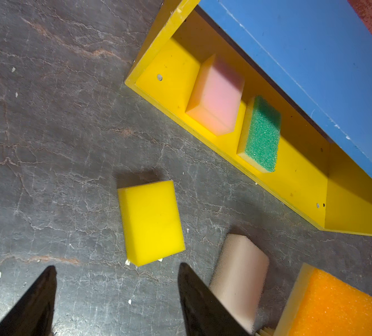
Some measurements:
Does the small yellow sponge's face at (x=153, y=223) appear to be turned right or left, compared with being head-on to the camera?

right

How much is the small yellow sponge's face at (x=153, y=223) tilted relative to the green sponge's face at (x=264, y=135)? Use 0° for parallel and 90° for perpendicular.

1°

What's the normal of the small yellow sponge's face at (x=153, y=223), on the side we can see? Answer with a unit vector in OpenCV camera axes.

x=0.65, y=-0.15, z=-0.74

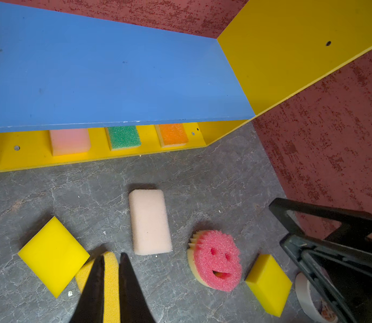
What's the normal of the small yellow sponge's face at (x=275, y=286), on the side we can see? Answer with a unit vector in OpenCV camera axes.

x=0.60, y=-0.37, z=-0.71

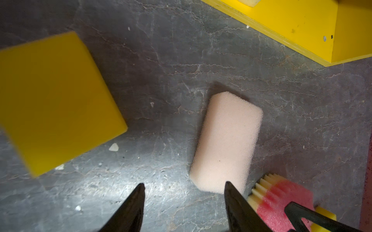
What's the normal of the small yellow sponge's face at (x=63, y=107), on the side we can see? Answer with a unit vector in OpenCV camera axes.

x=0.35, y=0.03, z=-0.93

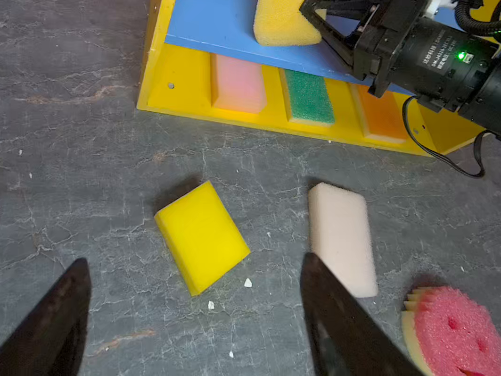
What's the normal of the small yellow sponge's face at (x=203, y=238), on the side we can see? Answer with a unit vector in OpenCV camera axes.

x=0.40, y=-0.30, z=-0.87

